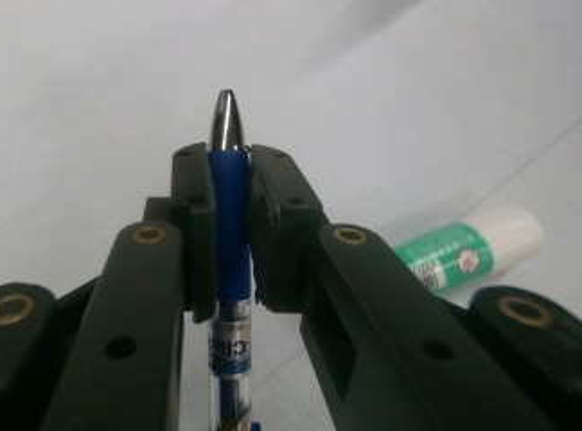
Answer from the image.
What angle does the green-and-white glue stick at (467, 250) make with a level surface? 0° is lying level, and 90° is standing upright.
1 degree

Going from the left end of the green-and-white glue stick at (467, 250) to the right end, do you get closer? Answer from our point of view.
no

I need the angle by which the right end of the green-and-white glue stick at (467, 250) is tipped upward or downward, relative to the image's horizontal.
19 degrees upward

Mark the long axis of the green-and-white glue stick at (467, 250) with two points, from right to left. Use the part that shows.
(539, 225) and (406, 272)

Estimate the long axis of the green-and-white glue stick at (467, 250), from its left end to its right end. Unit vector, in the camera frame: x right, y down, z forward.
[0.90, -0.29, 0.34]

